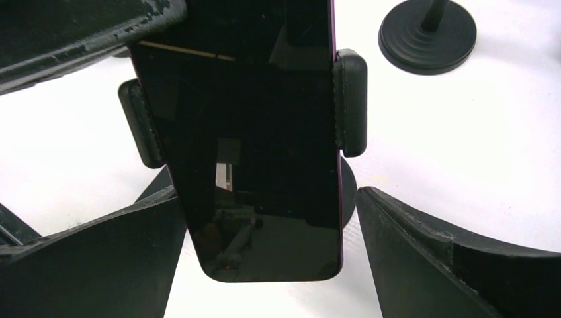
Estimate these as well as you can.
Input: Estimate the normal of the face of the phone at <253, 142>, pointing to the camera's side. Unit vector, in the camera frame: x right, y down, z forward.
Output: x=-0.05, y=0.43, z=-0.90
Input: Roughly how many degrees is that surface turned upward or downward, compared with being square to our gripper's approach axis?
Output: up by 25 degrees
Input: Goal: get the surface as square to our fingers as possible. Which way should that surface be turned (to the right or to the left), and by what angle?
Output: turn it right by 4 degrees
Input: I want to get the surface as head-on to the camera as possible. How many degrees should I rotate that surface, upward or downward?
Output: turn it up by 22 degrees
